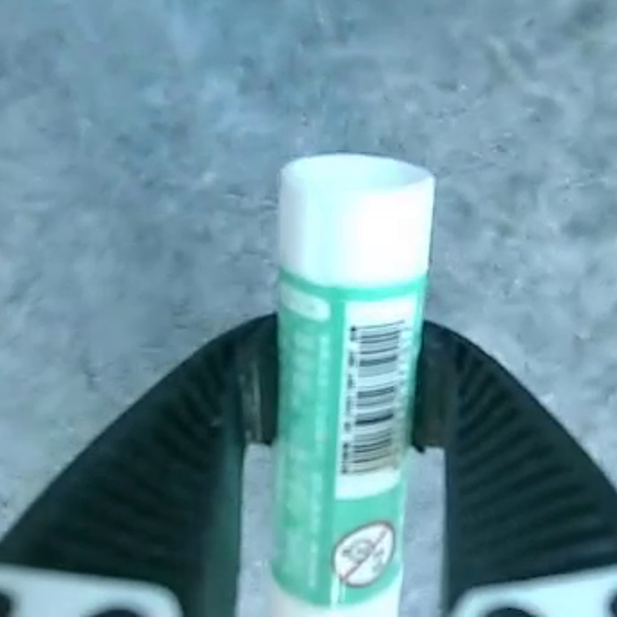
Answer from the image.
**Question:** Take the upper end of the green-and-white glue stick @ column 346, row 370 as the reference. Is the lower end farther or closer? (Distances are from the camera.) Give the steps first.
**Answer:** Ends: lower column 341, row 616; upper column 351, row 154
Axis, upper to lower (right, down, forward): [0.00, 0.94, 0.34]
Result: Farther

